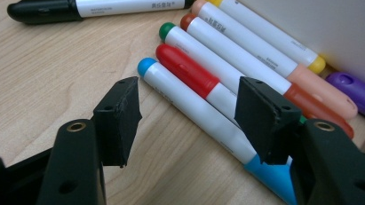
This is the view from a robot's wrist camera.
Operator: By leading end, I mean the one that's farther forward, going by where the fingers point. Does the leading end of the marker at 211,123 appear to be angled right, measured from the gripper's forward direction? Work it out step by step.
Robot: Ends: left 140,61; right 298,199
Axis, right to left (right, down, forward): [-0.73, -0.65, 0.20]
Fingers: [-0.03, -0.32, 0.95]
Result: no
